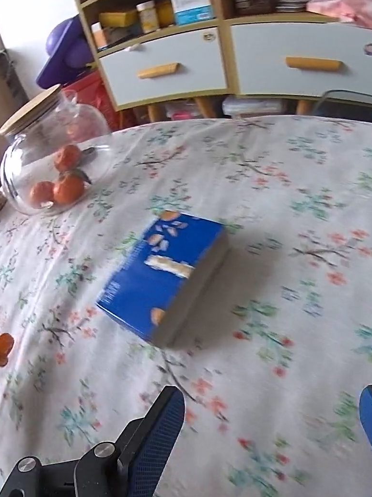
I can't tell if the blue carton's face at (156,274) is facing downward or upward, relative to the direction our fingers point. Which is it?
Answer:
Upward
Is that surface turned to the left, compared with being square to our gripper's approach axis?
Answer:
Yes
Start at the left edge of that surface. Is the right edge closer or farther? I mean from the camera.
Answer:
Closer
